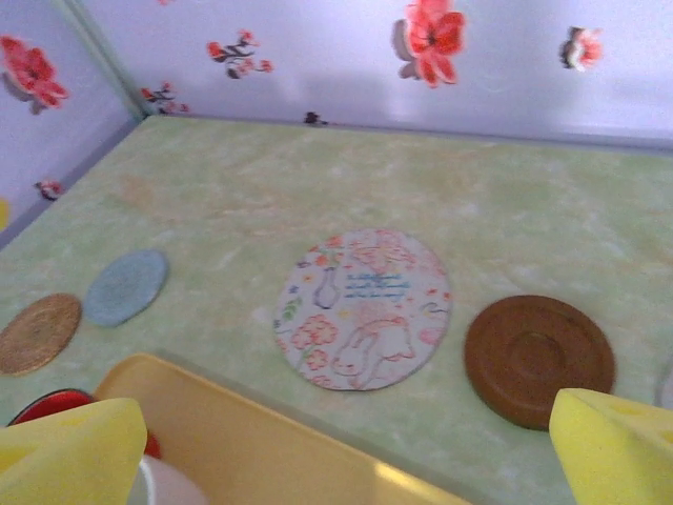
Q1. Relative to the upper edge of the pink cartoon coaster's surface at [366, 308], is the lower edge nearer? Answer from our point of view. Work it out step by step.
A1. Normal (right, down, forward): x=-0.25, y=-0.62, z=-0.74
Result: yep

